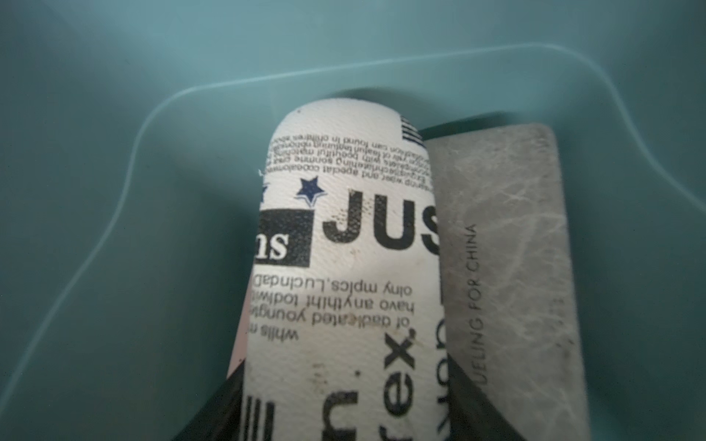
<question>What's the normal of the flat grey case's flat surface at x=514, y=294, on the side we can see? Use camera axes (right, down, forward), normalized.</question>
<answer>x=-0.49, y=-0.28, z=-0.83</answer>
